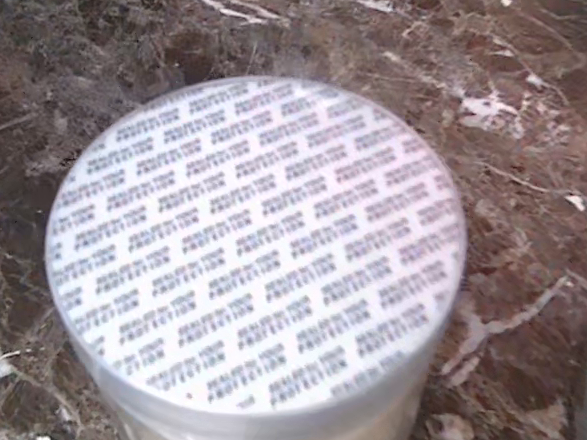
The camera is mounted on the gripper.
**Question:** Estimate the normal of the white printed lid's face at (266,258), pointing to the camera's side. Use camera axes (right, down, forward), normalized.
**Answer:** [0.01, -0.66, -0.75]

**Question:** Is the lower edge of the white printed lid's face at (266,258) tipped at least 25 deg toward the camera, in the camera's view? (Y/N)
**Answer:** Y

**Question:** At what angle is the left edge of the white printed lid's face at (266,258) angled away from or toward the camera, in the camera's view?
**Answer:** Away from the camera by 2 deg.

